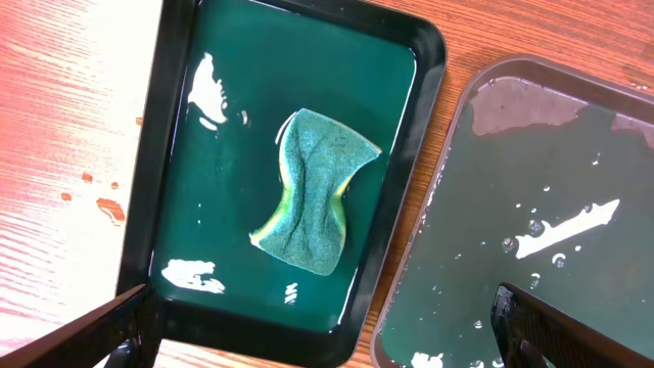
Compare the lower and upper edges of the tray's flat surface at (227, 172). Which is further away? the lower edge
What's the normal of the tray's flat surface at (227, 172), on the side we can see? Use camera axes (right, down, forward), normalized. (0.04, 0.18, -0.98)
